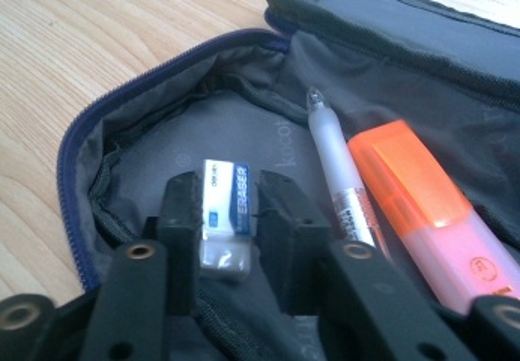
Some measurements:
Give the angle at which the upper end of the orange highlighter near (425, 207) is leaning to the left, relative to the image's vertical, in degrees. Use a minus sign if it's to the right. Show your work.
Ends: upper (371, 127); lower (492, 306)
Result: 34

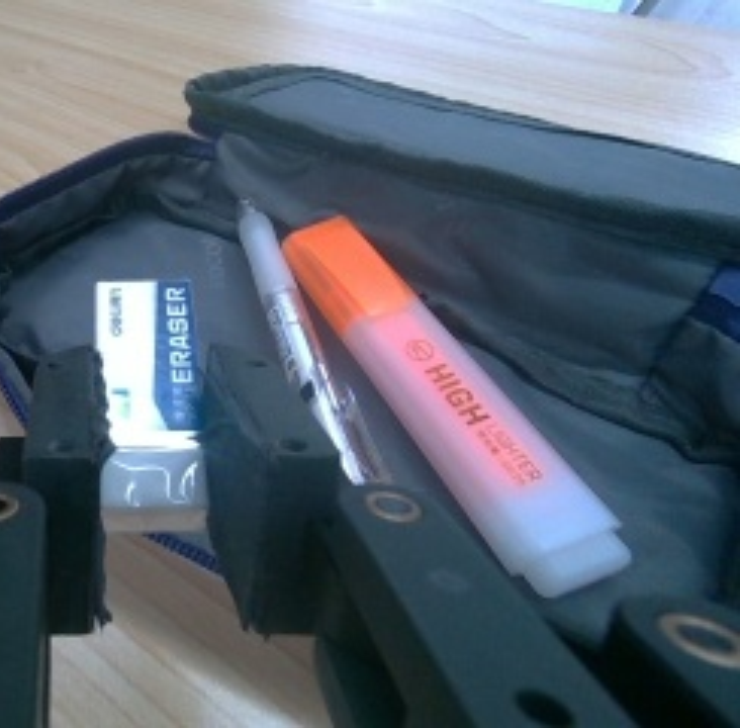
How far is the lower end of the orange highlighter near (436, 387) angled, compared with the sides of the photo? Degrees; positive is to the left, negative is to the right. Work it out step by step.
Ends: lower (593, 583); upper (305, 225)
Result: -39

